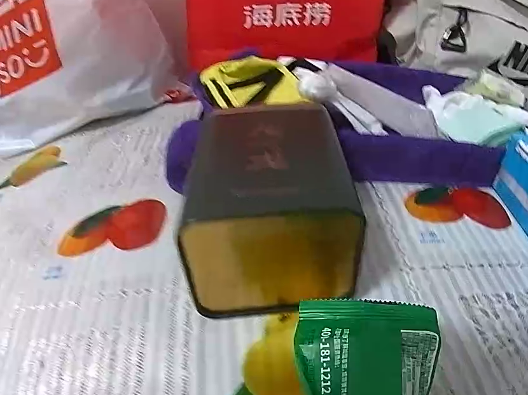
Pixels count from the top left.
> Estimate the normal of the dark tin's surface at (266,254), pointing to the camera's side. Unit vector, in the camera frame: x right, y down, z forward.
[0.03, 0.57, -0.82]
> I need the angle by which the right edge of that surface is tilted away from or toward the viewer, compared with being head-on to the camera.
away by 4 deg
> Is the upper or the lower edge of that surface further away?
lower
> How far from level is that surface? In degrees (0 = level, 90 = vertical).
90 deg
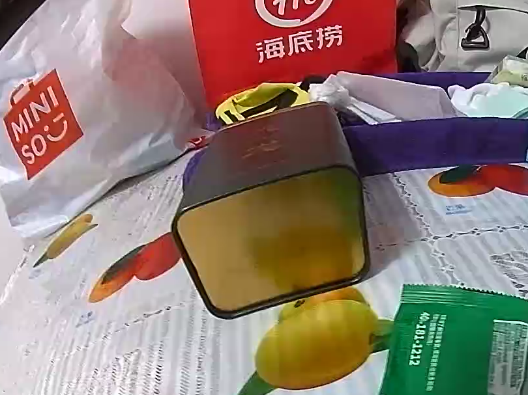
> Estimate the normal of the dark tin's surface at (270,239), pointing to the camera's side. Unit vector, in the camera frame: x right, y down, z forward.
[-0.01, 0.43, -0.90]
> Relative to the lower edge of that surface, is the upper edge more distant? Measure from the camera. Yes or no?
no
